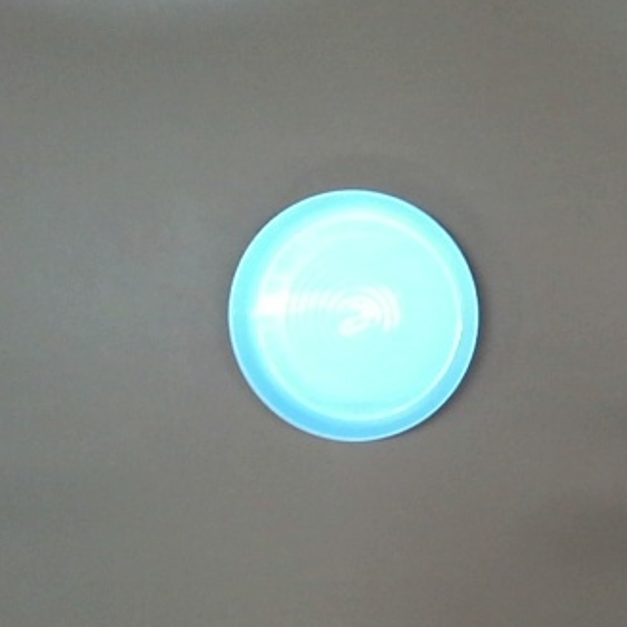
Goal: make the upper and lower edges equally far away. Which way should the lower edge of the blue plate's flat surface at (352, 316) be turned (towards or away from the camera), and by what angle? turn it away from the camera by 2°
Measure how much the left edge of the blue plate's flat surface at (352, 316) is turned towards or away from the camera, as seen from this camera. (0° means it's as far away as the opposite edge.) away from the camera by 10°
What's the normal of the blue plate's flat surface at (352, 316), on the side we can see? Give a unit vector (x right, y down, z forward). (-0.22, -0.04, -0.98)
